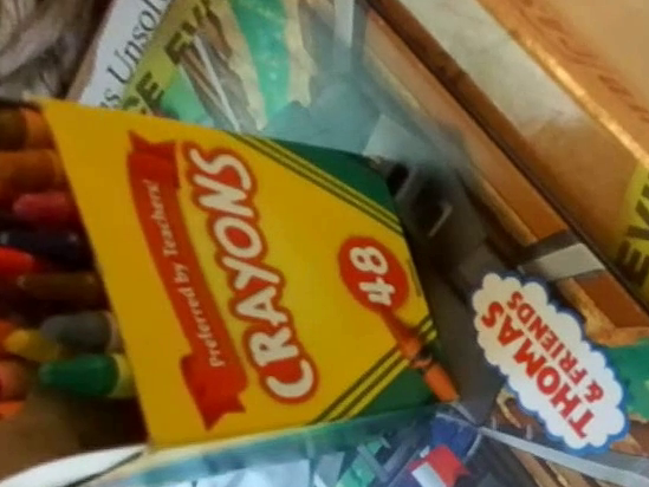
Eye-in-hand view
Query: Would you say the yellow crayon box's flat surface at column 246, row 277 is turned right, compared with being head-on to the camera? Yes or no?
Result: yes
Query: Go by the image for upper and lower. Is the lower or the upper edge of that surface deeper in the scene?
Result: upper
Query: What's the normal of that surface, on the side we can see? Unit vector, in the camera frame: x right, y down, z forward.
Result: x=0.62, y=-0.39, z=-0.68
